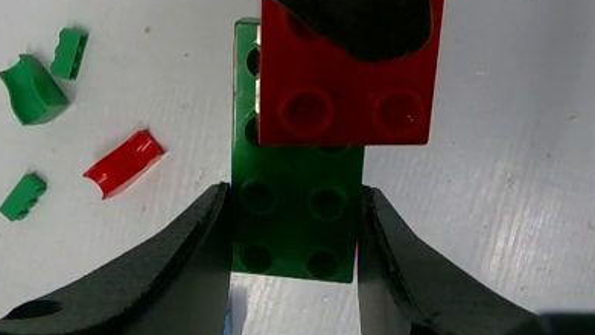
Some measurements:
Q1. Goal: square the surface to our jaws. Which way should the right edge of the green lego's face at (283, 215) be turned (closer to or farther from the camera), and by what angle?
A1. turn it 4 deg farther from the camera

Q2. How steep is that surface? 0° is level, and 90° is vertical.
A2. 9 deg

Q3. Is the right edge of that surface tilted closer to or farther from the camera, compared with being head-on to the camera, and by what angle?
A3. 9 deg closer

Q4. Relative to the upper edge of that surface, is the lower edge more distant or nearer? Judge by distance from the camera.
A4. more distant

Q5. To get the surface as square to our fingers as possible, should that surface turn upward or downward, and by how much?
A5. turn it 37 deg down

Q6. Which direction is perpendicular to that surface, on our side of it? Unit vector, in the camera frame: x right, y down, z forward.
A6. x=-0.12, y=0.30, z=-0.95

